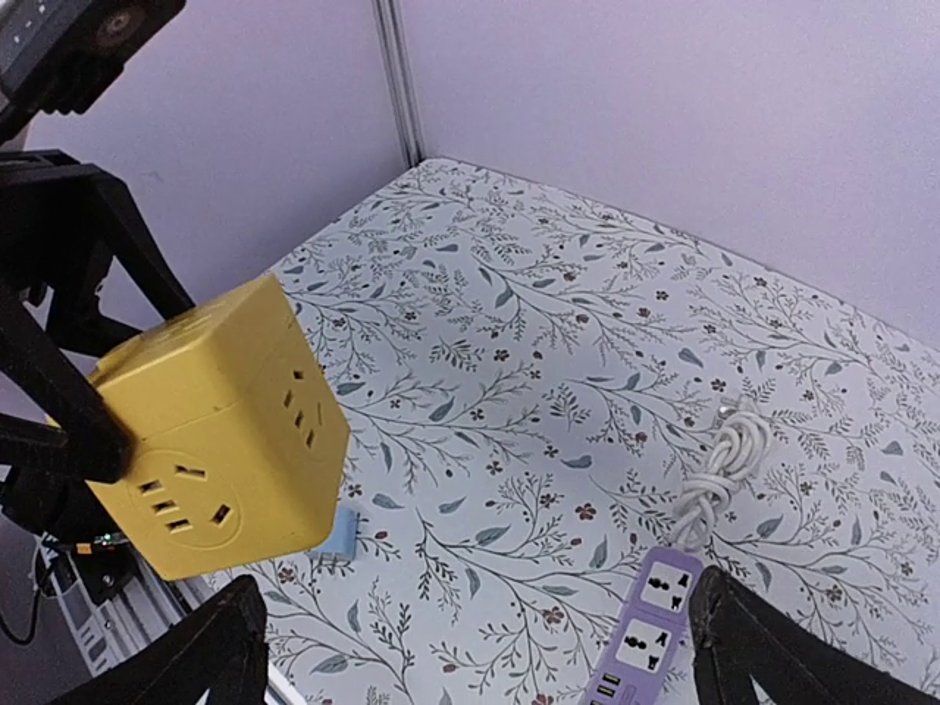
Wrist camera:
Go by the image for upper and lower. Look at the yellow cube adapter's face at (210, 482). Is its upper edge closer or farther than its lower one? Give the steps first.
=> Normal (right, down, forward): [0.11, 0.38, -0.92]
Result: closer
